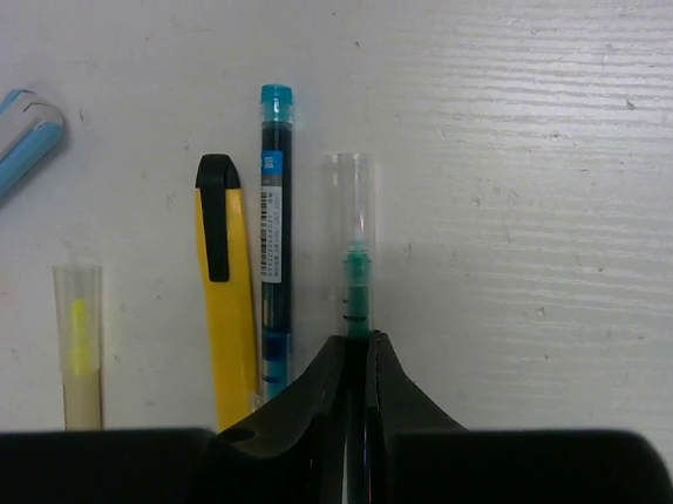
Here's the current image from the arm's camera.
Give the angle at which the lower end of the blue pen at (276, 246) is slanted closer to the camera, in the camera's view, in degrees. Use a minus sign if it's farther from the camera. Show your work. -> Ends: lower (275, 399); upper (278, 84)
Axis, upper to lower (right, down, forward): x=-0.03, y=0.99, z=0.10
Result: -6
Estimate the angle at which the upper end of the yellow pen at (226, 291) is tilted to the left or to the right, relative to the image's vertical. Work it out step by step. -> Ends: upper (213, 155); lower (241, 426)
Result: 6° to the left
